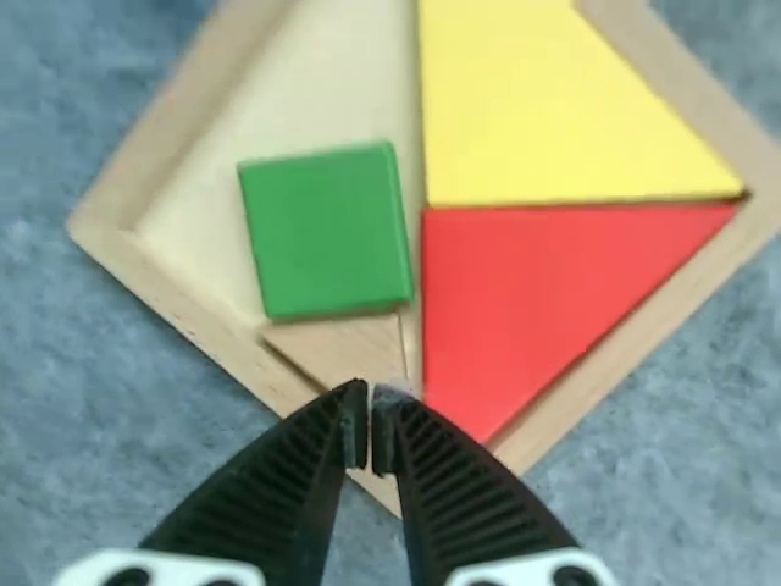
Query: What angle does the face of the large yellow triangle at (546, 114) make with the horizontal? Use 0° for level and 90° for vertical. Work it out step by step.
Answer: Normal (right, down, forward): [-0.07, 0.20, -0.98]
Up: [-0.15, 0.19, -0.97]
Result: 5 deg
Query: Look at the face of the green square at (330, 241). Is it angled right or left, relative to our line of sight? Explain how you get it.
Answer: Normal (right, down, forward): [-0.09, 0.19, -0.98]
Result: left
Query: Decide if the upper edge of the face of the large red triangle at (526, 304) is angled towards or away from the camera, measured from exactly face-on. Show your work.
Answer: Normal (right, down, forward): [-0.07, 0.21, -0.98]
Result: towards the camera
